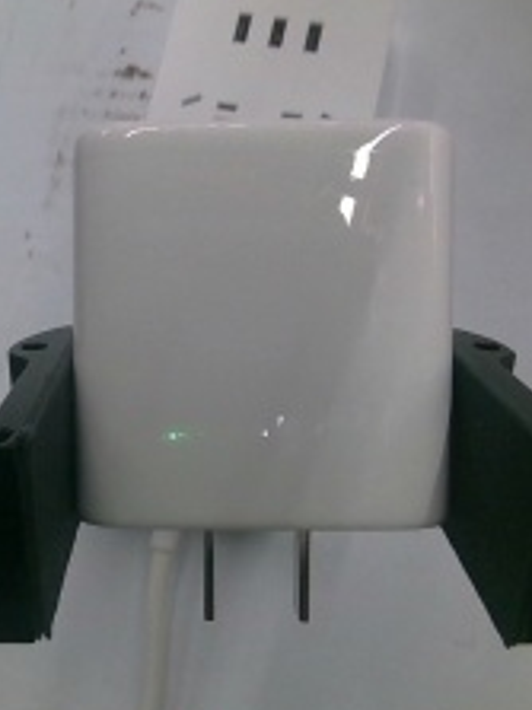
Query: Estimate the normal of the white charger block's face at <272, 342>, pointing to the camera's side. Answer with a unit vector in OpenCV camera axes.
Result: x=0.05, y=0.08, z=-1.00
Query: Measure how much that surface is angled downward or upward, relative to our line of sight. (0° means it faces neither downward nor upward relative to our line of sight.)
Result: 3 degrees downward
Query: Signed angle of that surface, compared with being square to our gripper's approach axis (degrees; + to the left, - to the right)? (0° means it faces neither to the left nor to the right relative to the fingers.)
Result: 3
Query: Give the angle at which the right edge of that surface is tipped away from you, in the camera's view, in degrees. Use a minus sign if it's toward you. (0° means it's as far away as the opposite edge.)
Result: 3
